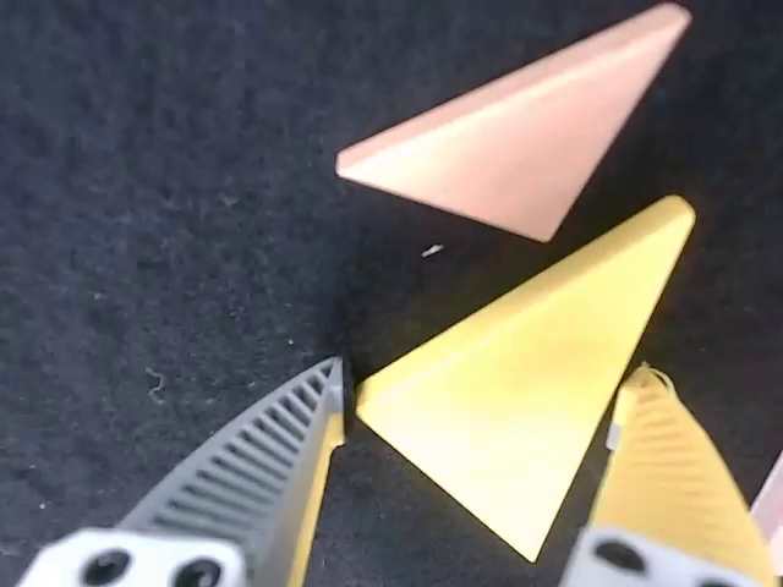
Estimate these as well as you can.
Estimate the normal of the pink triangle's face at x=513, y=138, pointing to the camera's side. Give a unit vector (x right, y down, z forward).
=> (0.05, 0.61, -0.79)
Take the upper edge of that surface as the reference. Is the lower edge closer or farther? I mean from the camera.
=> farther
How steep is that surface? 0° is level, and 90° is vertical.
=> 3°
